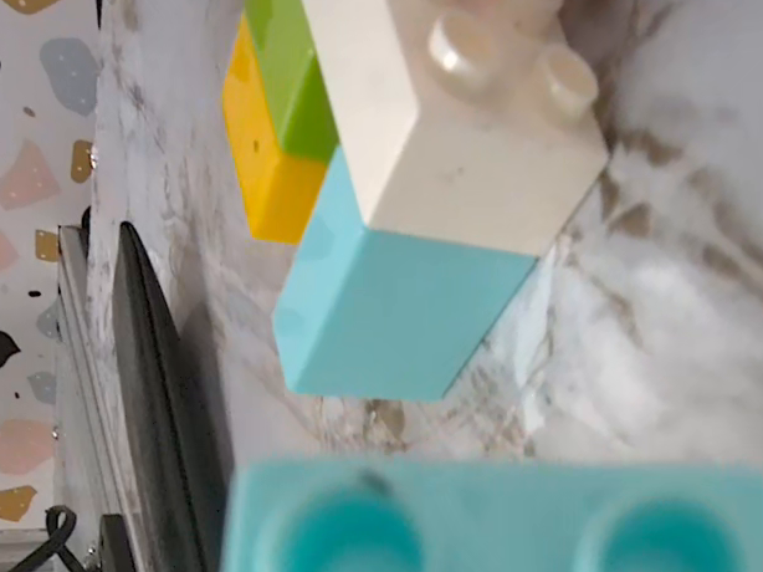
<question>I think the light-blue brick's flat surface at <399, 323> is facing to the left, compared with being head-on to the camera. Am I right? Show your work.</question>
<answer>Normal (right, down, forward): [0.22, 0.77, -0.60]
Result: No.</answer>
